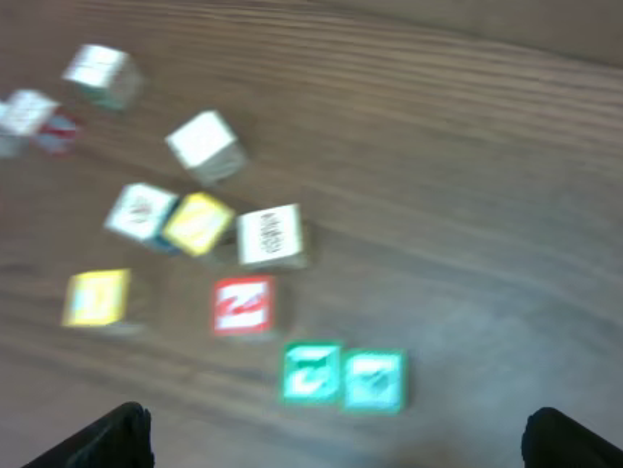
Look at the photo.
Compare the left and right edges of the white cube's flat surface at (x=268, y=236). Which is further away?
Left

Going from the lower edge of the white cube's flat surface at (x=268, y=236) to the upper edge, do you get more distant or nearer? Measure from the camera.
More distant

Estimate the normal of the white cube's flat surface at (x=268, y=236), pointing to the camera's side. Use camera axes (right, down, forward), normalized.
(-0.26, -0.37, -0.89)

